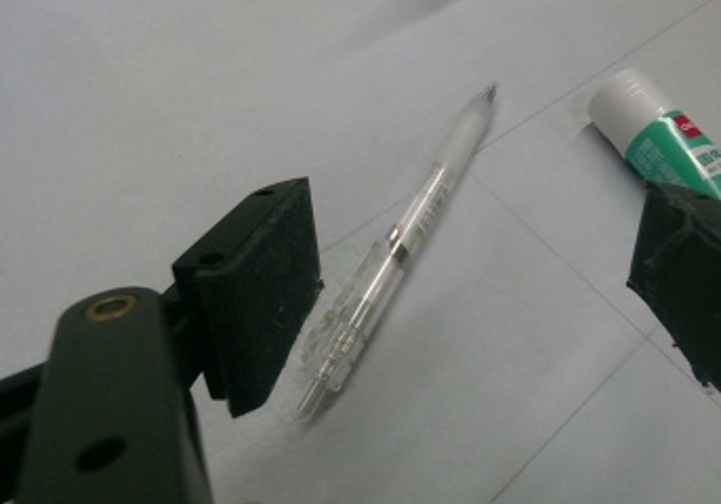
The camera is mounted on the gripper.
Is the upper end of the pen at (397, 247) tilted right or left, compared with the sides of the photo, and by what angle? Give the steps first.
Ends: upper (498, 87); lower (292, 413)
Result: Right by 32°.
